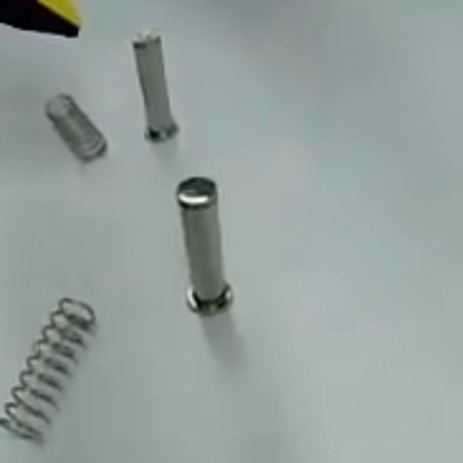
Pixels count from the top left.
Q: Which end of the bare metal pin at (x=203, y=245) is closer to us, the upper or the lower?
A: Upper.
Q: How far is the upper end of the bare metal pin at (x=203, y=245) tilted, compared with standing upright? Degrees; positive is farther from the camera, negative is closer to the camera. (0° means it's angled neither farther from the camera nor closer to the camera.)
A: 0
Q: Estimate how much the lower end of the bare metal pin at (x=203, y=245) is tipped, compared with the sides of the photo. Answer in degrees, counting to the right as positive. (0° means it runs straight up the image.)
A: 7
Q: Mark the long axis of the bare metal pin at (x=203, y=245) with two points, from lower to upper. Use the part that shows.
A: (x=212, y=313) and (x=194, y=177)
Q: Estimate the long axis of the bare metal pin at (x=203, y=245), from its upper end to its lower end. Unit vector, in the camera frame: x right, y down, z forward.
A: x=0.04, y=0.66, z=0.75
